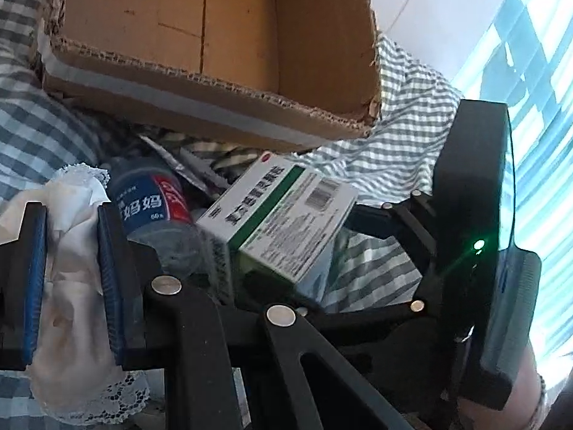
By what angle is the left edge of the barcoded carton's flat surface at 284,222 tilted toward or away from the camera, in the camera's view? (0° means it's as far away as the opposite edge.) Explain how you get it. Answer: Normal (right, down, forward): x=-0.07, y=-0.59, z=-0.80
Result: 5° away from the camera
